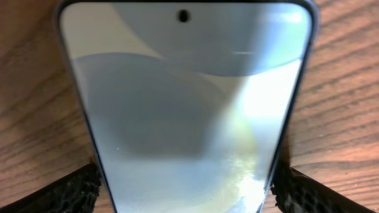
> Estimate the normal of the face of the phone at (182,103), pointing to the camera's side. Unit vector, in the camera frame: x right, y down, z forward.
(-0.01, 0.49, -0.87)
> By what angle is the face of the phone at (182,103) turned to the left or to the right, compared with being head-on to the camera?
left by 3°
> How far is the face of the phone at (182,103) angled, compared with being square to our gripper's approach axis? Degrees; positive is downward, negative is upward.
3
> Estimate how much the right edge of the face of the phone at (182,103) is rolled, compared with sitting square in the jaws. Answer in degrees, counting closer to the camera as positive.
0
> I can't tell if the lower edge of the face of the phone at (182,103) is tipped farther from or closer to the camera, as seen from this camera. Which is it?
farther
